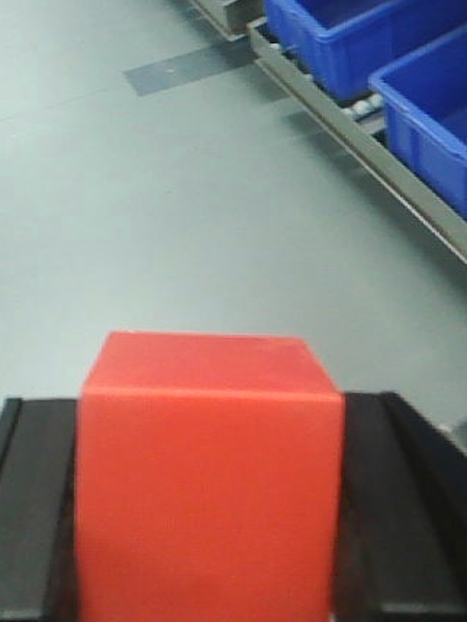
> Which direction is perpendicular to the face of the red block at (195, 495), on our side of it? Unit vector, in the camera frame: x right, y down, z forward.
[0.11, 0.27, -0.95]
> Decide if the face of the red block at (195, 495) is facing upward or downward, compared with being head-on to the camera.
downward
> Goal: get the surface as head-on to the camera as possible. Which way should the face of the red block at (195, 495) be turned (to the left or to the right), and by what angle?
turn it to the left by 4°
